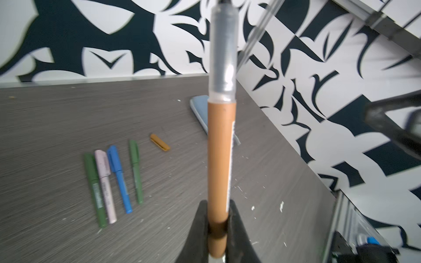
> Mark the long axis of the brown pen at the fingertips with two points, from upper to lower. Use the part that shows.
227,0 and 215,258
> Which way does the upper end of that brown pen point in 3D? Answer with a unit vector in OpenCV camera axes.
x=0.03, y=-0.95, z=-0.32
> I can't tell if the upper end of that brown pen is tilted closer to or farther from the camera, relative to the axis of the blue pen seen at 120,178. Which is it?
Closer to the camera.
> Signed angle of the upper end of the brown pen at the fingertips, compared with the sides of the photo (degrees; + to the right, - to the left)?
3
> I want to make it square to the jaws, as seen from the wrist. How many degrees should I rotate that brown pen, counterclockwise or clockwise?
Turn it counterclockwise by 2°.
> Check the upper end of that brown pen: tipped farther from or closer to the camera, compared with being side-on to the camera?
Closer to the camera.
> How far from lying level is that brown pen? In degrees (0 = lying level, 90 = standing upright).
51°.
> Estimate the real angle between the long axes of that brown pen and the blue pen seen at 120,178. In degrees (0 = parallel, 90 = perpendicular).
50°.
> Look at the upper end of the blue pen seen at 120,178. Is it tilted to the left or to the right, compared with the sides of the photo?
To the left.
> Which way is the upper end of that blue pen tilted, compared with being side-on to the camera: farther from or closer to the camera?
Farther from the camera.
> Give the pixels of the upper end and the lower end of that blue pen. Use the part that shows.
110,146 and 130,212
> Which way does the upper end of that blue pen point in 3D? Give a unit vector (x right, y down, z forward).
x=-0.50, y=-0.81, z=0.32
